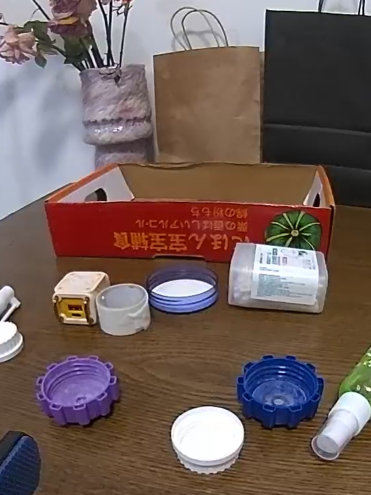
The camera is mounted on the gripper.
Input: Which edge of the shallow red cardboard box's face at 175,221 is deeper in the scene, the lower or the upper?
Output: lower
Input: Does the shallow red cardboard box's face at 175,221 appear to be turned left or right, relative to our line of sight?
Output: left
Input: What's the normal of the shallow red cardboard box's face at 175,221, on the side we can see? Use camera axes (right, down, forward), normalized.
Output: [-0.23, 0.44, -0.87]
